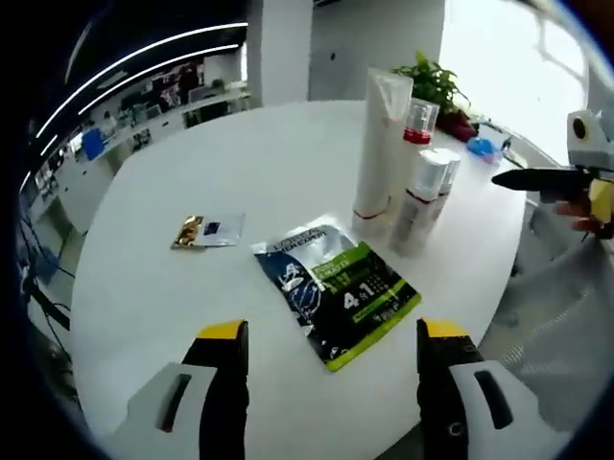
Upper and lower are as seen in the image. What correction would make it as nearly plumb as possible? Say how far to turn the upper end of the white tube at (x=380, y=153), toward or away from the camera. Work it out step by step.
Ends: upper (x=392, y=72); lower (x=363, y=235)
Axis, lower to upper (right, down, forward): (-0.01, -0.75, -0.66)
Up: (-0.02, -0.71, -0.70)
Result: Turn it 3 degrees toward the camera
